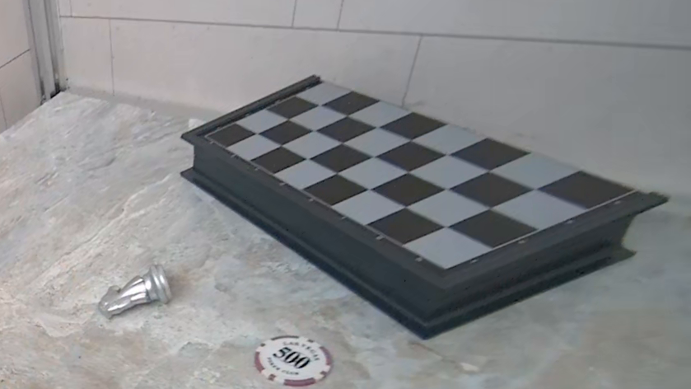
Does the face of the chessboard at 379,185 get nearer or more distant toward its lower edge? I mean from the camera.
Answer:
nearer
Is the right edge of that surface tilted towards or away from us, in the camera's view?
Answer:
away
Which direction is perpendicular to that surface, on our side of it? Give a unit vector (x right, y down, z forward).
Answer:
x=0.09, y=-0.82, z=-0.56
